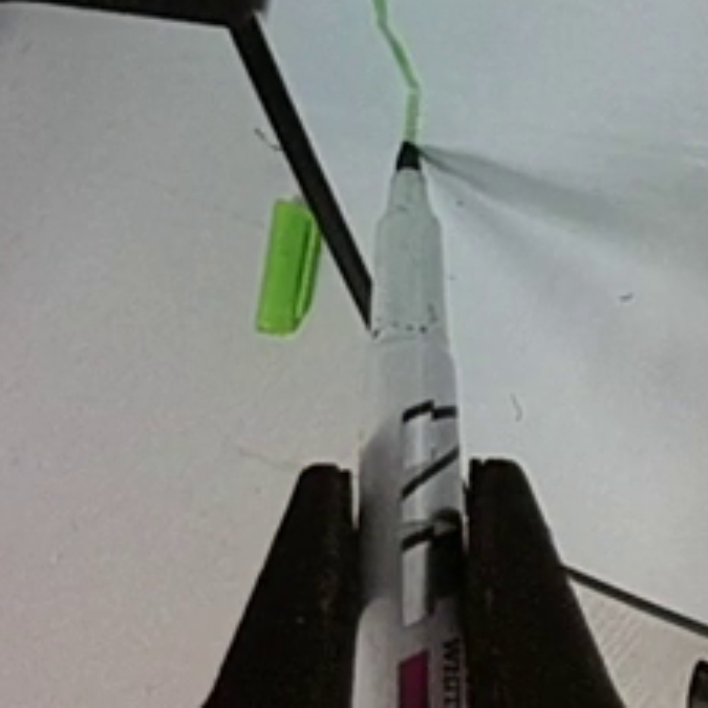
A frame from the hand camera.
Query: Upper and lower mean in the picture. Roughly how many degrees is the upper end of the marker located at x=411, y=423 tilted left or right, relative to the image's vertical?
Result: 0°
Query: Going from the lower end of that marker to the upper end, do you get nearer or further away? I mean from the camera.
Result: further away
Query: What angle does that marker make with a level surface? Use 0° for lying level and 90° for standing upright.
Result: 26°
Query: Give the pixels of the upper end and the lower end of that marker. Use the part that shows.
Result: x=413, y=140 and x=409, y=707
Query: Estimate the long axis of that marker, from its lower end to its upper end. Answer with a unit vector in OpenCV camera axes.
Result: x=0.05, y=-0.74, z=0.67
